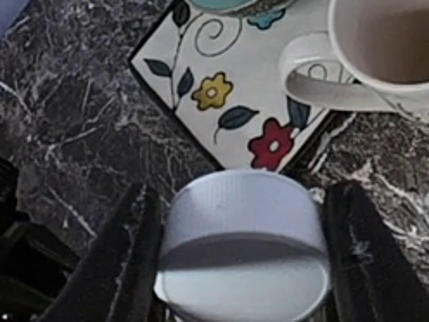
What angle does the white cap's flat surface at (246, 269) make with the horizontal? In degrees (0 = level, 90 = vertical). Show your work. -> Normal (right, down, forward): [-0.06, 0.57, -0.82]
Up: [-0.57, -0.32, -0.76]
Result: 62°.
